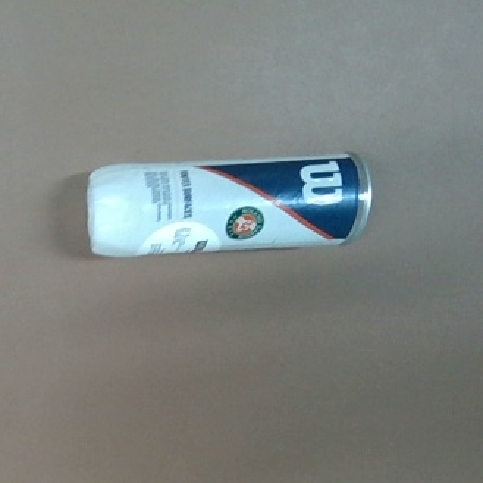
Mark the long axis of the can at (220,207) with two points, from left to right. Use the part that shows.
(88,213) and (370,201)
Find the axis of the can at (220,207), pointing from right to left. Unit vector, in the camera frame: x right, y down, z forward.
(-0.95, 0.02, -0.33)
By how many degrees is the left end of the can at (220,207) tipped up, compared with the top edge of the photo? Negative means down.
-3
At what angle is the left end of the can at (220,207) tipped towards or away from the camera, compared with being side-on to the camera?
towards by 18°
